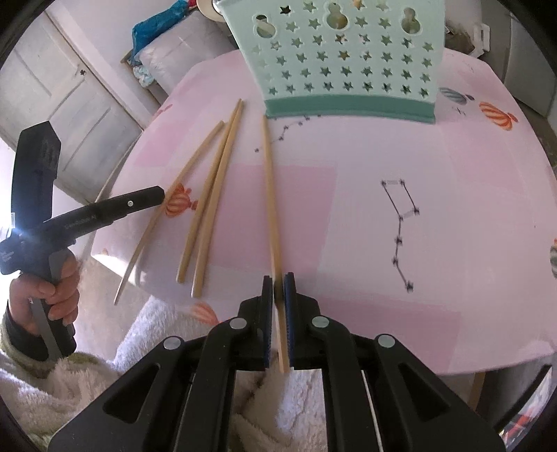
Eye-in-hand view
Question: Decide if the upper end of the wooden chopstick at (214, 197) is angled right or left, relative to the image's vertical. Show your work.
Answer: Ends: upper (244, 100); lower (195, 298)
Result: Right.

